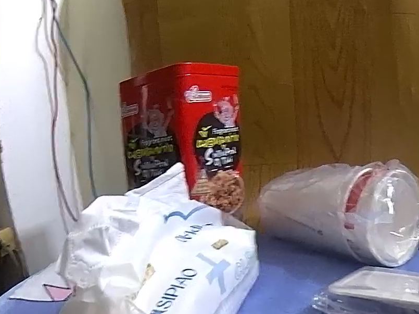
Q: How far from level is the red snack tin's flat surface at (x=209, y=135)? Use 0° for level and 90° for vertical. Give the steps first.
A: Normal (right, down, forward): [0.76, -0.06, -0.65]
Up: [-0.13, -0.99, -0.09]
Result: 89 deg
